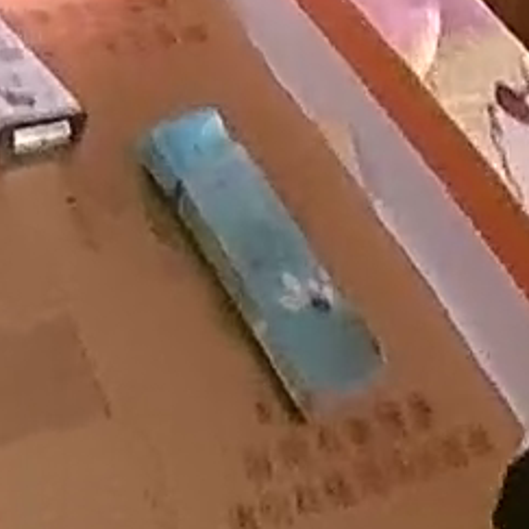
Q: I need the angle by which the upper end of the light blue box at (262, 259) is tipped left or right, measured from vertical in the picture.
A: 35° left.
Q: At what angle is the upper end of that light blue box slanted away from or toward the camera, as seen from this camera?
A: 24° away from the camera.
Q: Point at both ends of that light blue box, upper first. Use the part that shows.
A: (162, 120) and (357, 401)
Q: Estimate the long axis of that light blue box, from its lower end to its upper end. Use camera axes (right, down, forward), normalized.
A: [-0.54, -0.74, 0.40]
